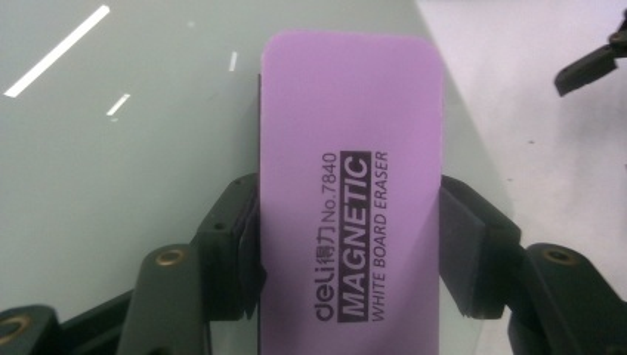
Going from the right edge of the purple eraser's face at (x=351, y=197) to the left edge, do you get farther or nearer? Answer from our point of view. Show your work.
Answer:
Normal (right, down, forward): x=0.09, y=-0.02, z=-1.00
Result: nearer
